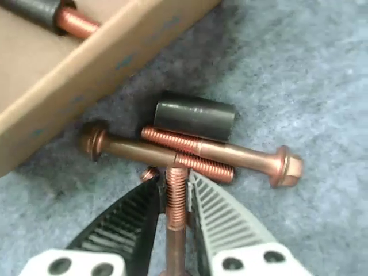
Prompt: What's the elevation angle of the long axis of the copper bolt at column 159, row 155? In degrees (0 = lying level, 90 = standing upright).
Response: 5 deg

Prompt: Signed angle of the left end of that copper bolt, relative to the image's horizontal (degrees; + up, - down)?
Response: 13

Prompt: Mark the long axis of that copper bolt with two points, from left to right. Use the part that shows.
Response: column 80, row 137 and column 234, row 173

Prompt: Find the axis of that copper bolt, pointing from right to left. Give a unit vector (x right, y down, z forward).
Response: (-0.97, -0.23, -0.05)

